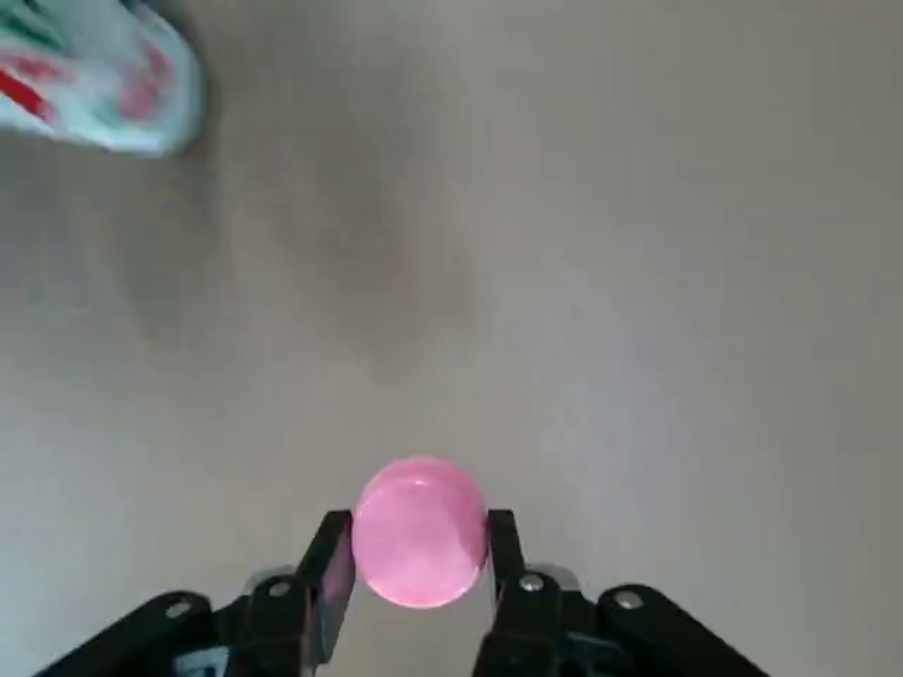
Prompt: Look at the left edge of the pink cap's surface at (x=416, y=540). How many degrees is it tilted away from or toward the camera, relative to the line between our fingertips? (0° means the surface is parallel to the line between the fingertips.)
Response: 0°

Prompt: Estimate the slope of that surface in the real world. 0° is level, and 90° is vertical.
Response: 13°

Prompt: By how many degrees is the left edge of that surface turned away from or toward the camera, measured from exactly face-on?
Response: 4° away from the camera

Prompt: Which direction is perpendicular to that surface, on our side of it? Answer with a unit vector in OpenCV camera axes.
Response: x=-0.01, y=-0.01, z=-1.00

